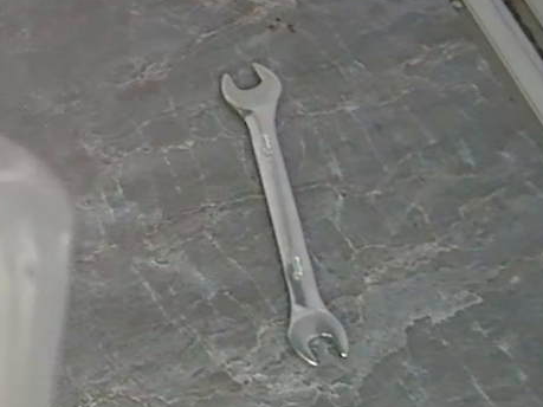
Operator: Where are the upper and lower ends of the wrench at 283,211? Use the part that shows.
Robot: 246,66 and 322,365
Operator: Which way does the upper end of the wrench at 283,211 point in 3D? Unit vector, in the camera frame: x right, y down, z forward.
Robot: x=-0.19, y=-0.90, z=0.39
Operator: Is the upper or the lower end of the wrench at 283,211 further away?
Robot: upper
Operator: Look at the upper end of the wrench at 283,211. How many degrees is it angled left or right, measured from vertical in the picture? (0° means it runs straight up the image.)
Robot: left by 14°
